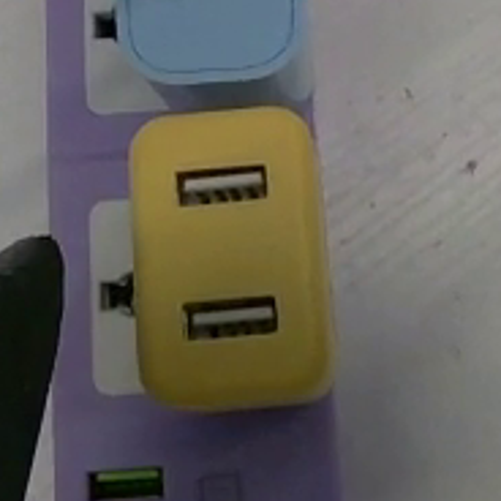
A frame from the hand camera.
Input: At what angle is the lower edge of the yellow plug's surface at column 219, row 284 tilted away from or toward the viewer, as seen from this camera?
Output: 1° toward
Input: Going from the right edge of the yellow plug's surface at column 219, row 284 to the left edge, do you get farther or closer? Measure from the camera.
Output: farther
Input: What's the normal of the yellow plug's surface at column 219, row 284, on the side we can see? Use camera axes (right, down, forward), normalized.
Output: [-0.12, -0.04, -0.99]
